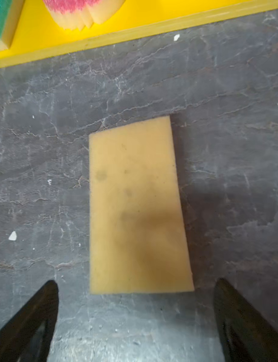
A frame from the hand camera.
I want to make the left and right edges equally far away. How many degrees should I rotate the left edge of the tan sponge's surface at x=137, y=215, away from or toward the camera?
Turn it toward the camera by 17 degrees
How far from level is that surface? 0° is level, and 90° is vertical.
3 degrees
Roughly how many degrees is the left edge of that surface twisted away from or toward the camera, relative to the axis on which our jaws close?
Away by 19 degrees
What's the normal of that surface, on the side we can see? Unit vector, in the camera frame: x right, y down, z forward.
(-0.29, -0.22, -0.93)
